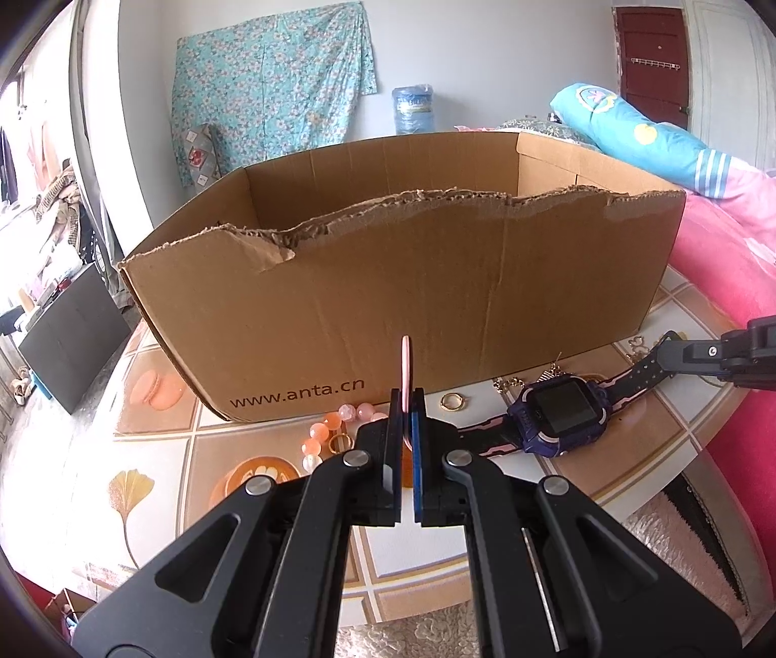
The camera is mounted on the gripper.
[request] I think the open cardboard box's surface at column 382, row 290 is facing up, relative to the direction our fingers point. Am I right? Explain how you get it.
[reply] Normal (right, down, forward): x=0.15, y=0.65, z=-0.74
Fingers: x=0.05, y=-0.28, z=0.96
Result: no
